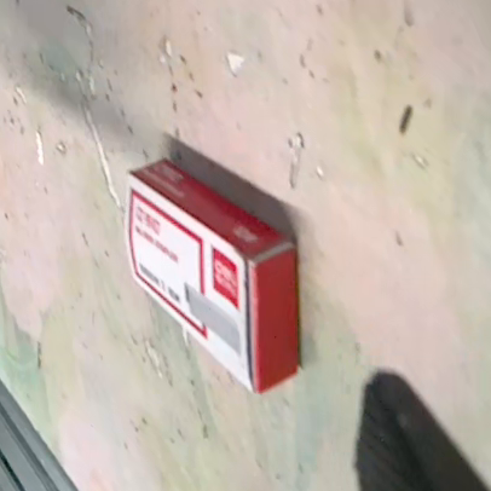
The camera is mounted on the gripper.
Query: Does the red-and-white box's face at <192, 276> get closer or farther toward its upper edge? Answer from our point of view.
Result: Closer.
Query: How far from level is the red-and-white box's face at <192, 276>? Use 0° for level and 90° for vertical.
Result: 2 degrees.
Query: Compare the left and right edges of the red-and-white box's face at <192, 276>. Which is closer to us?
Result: Right.
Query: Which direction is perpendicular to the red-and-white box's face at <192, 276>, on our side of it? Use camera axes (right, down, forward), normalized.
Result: [-0.79, 0.29, -0.54]
